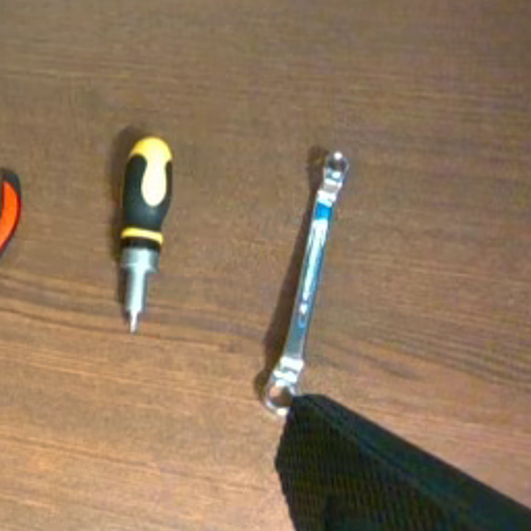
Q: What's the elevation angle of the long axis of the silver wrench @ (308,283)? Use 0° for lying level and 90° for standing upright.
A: 0°
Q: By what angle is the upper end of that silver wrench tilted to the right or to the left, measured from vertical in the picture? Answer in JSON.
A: {"direction": "right", "degrees": 12}
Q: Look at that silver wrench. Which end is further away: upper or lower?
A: upper
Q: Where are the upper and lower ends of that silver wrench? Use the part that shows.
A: (336,151) and (279,415)
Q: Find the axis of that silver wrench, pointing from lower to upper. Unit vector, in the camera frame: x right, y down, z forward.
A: (0.22, -0.91, 0.35)
